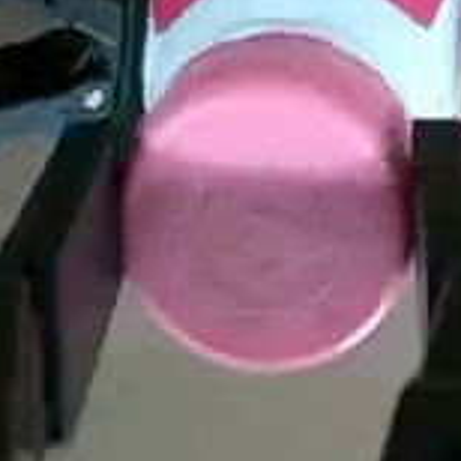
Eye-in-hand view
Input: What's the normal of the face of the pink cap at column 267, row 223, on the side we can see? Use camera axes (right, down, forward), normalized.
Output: x=-0.08, y=0.36, z=-0.93
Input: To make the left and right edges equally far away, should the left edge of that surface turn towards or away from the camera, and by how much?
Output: turn it 3° towards the camera
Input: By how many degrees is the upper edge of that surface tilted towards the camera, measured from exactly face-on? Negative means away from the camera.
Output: 21
